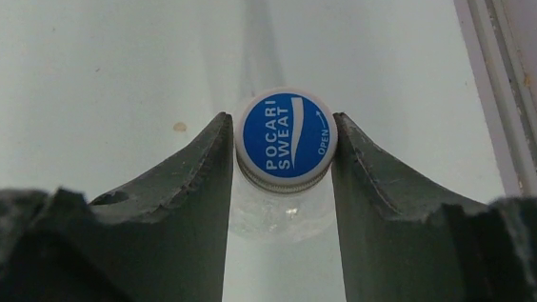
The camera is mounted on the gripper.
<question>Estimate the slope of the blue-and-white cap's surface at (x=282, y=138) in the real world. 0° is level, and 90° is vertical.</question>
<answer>4°.</answer>
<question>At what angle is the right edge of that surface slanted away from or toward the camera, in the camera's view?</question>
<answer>Away from the camera by 4°.</answer>
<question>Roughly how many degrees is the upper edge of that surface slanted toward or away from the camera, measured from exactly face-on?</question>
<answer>Away from the camera by 17°.</answer>
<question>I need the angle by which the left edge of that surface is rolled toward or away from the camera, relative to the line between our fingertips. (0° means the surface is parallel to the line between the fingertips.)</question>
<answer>Toward the camera by 5°.</answer>
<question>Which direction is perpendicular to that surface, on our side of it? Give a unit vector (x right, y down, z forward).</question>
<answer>[0.03, -0.26, -0.97]</answer>
